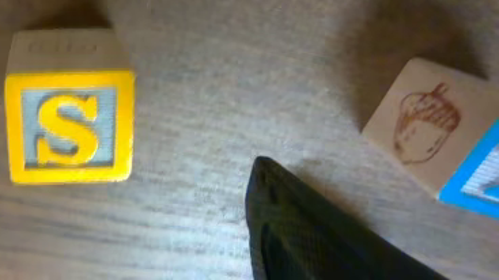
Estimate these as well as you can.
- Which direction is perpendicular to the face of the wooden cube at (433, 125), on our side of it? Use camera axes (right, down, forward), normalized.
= (-0.81, -0.23, -0.54)
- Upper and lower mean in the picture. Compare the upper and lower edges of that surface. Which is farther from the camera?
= the upper edge
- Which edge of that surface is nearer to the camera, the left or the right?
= the right edge
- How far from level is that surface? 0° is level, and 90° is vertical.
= 90 deg
